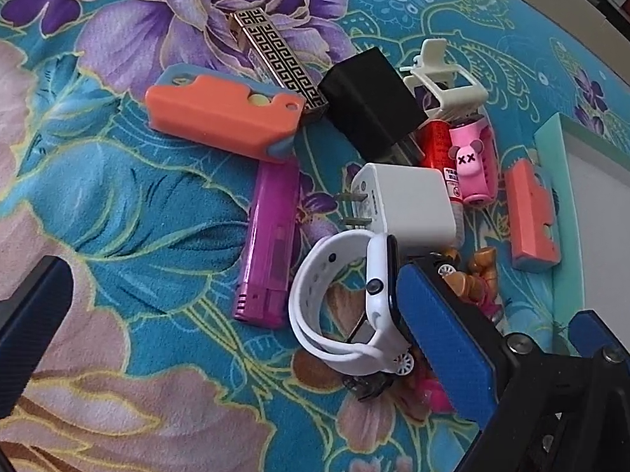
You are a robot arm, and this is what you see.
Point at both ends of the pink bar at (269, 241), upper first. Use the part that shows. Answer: (281, 155) and (257, 326)
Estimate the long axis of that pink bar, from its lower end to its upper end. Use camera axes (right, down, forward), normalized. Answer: x=0.06, y=-0.90, z=0.43
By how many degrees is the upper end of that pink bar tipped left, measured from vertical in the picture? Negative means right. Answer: -8
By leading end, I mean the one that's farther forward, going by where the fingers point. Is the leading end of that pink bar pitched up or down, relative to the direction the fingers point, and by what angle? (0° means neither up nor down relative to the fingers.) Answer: up by 37 degrees
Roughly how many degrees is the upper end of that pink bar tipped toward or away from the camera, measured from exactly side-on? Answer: away from the camera by 26 degrees
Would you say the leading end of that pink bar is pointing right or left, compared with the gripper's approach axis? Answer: right
